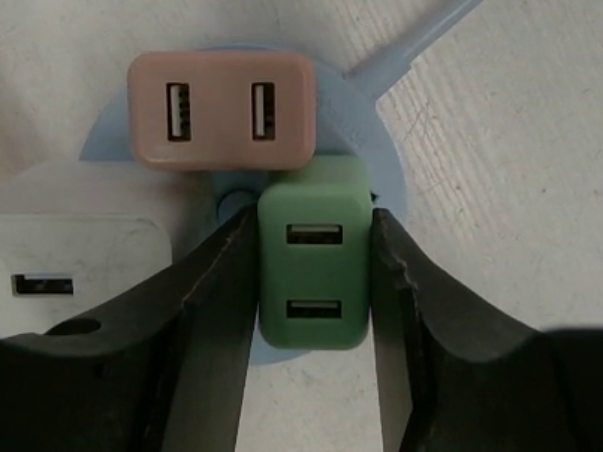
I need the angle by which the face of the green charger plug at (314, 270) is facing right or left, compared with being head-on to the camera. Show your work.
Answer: Normal (right, down, forward): [-0.03, 0.33, -0.94]
Result: 1 degree left
